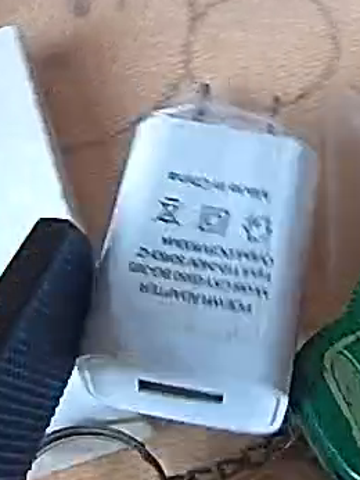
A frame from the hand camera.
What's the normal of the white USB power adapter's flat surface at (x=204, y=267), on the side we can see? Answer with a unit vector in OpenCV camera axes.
[-0.03, -0.39, -0.92]
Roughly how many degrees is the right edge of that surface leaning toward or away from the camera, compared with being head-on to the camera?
0 degrees
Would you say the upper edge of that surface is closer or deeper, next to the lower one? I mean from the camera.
deeper
